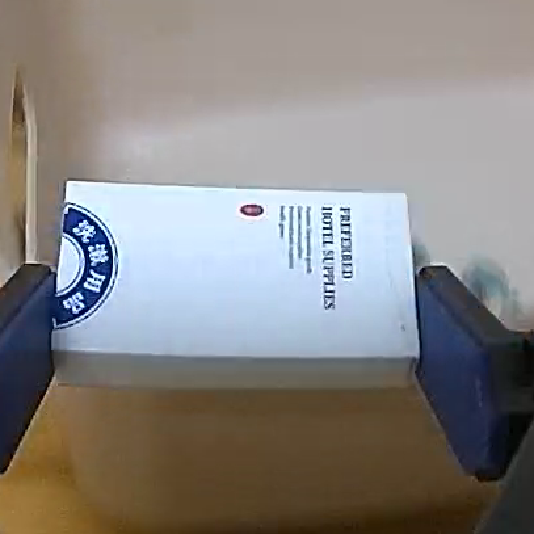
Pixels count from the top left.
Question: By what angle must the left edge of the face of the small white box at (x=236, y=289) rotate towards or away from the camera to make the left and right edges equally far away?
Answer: turn it 1° away from the camera

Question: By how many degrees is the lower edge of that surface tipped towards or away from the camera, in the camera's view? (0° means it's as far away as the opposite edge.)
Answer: 25° towards

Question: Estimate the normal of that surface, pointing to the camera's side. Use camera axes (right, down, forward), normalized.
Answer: (0.04, -0.44, -0.90)

